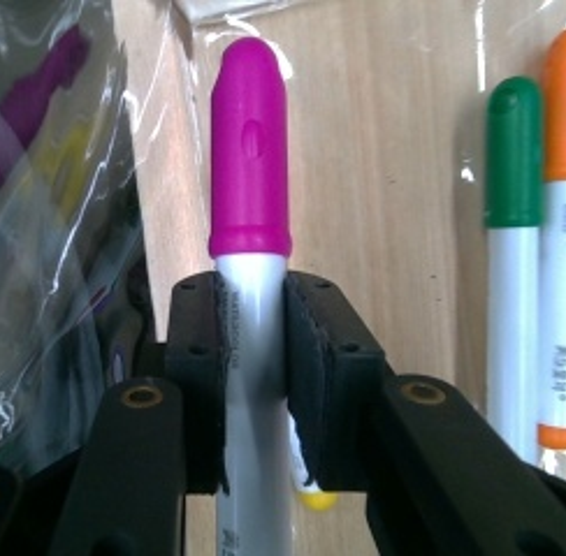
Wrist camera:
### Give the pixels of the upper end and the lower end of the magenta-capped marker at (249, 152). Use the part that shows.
(247, 38) and (251, 256)

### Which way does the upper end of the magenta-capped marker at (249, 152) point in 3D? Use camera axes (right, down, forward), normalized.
[-0.02, -1.00, 0.08]

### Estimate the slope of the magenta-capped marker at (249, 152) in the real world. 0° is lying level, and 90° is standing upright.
10°

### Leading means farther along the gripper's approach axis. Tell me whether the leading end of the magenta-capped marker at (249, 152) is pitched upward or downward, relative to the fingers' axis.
upward

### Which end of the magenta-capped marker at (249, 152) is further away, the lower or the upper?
the upper end

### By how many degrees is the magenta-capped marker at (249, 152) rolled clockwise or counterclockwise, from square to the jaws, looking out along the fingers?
counterclockwise by 1°

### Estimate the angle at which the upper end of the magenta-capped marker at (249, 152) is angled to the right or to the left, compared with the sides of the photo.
to the left by 1°

